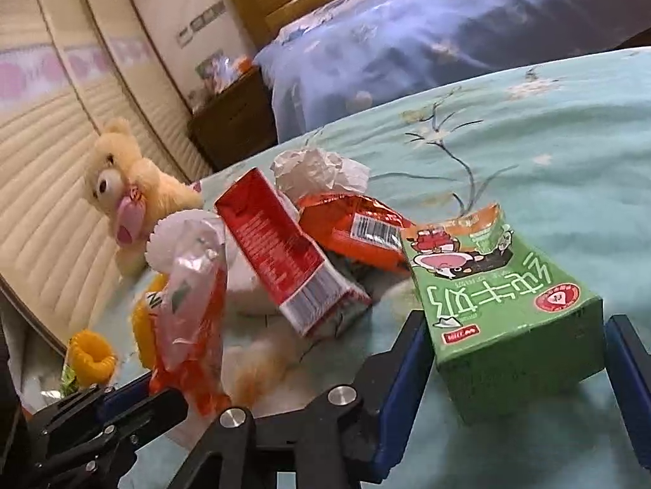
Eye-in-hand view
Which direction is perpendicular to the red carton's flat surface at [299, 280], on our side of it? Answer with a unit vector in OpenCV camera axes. [-0.36, -0.33, -0.87]
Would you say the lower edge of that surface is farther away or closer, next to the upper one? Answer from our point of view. Closer
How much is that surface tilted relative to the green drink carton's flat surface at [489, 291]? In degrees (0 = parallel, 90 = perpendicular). 41°
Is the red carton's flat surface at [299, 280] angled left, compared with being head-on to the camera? Yes
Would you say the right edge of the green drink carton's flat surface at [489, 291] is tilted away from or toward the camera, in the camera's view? Toward
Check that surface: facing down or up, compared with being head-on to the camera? Up
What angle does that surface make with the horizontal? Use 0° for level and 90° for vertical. 19°
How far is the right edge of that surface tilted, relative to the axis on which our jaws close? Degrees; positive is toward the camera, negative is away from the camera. 9
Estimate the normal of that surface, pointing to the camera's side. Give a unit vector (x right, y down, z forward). [-0.36, -0.85, -0.39]
